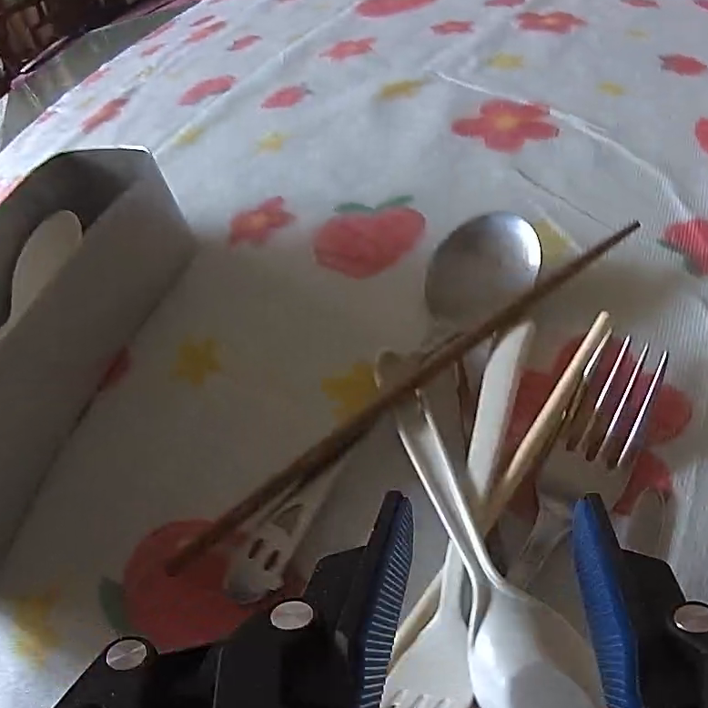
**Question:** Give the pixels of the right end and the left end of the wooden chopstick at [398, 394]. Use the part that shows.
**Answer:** [637, 221] and [166, 571]

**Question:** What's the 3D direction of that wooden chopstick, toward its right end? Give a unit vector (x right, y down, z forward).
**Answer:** x=0.81, y=-0.57, z=0.12

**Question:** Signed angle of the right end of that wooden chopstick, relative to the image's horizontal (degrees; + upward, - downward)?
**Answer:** 37

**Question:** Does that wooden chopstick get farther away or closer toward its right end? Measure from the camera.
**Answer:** Farther away

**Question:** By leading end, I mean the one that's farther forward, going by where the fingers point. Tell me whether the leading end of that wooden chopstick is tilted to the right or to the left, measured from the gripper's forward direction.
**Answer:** Right

